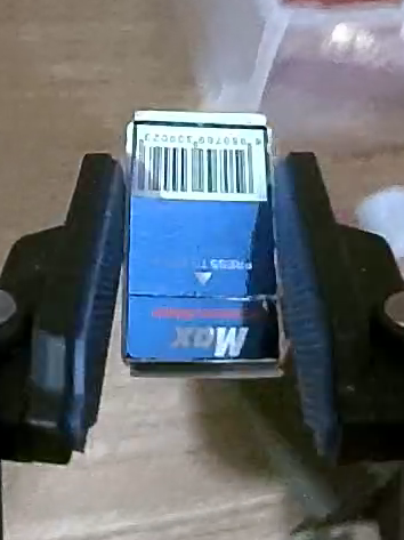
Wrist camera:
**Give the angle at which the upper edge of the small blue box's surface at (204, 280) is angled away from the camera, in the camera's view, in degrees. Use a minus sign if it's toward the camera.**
14

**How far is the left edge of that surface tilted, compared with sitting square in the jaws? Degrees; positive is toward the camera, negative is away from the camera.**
2

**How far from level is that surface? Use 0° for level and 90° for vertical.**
13 degrees.

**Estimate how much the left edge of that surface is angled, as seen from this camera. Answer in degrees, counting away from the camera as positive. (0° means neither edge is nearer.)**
-3

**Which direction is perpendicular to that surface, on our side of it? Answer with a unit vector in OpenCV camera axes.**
(0.05, -0.25, -0.97)

